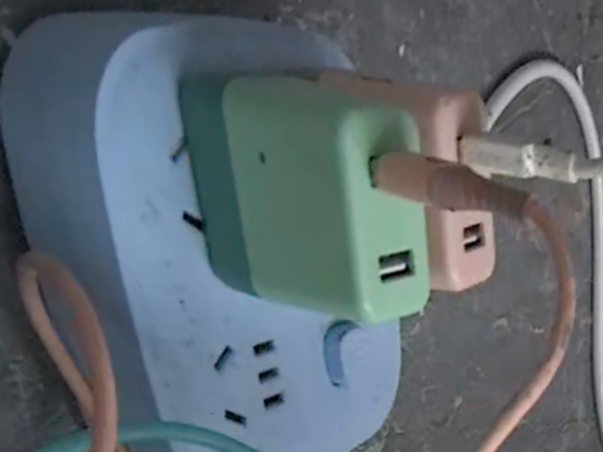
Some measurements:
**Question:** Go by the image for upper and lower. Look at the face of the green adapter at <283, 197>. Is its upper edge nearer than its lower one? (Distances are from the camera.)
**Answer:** Yes.

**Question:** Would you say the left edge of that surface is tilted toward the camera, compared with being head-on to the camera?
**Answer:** No.

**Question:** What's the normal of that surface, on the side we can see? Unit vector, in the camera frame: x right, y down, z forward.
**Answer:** (-0.66, 0.16, -0.73)

